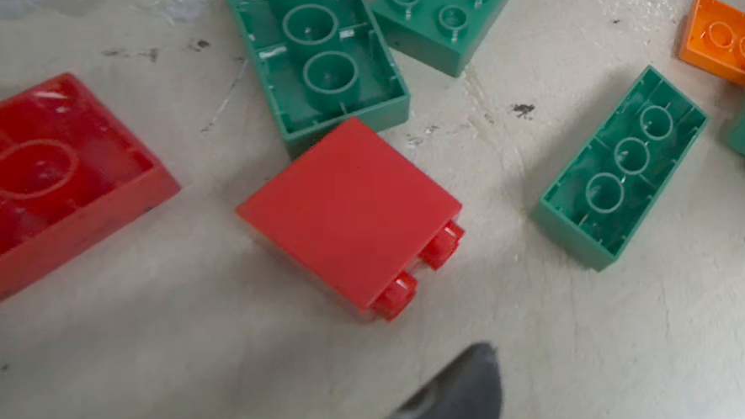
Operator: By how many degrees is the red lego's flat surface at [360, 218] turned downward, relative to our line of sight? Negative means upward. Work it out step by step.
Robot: Normal (right, down, forward): [-0.02, -0.26, -0.96]
Result: -15
